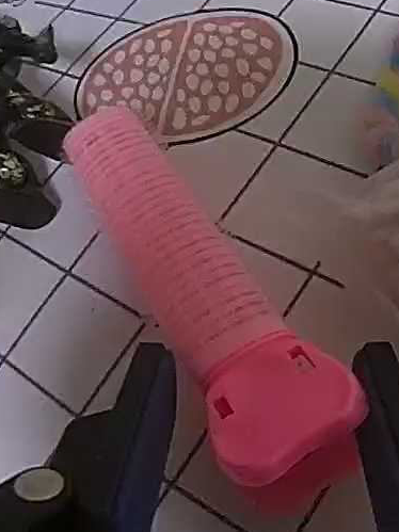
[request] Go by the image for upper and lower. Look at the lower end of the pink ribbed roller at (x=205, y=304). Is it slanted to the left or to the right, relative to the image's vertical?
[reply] Right
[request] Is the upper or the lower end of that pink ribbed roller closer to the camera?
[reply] Lower
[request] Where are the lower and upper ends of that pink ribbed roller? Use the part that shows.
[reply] (x=331, y=485) and (x=85, y=117)
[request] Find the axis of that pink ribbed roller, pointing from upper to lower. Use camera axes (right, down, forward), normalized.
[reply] [0.44, 0.64, -0.63]
